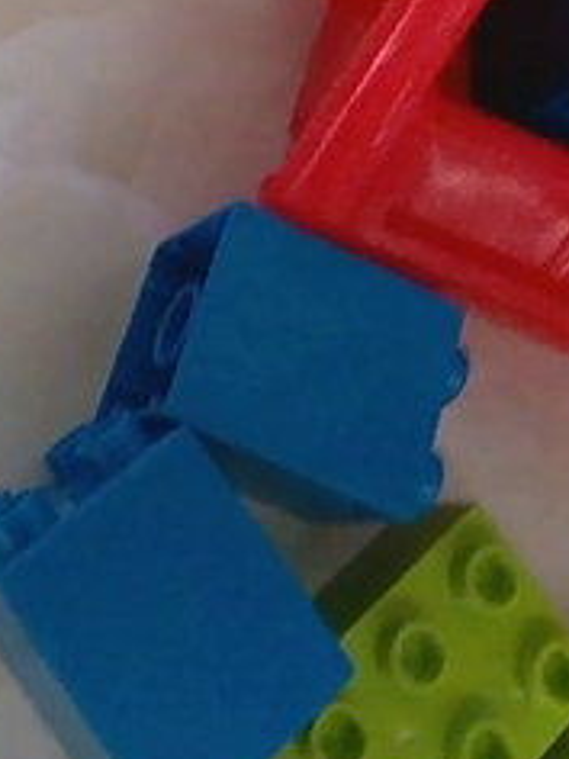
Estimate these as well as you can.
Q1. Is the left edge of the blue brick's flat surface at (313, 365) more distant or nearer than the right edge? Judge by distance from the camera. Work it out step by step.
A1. Normal (right, down, forward): [0.43, -0.11, -0.89]
Result: Nearer.

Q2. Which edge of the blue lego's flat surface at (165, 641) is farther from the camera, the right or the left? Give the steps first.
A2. Normal (right, down, forward): [0.40, -0.09, -0.91]
Result: The right edge.

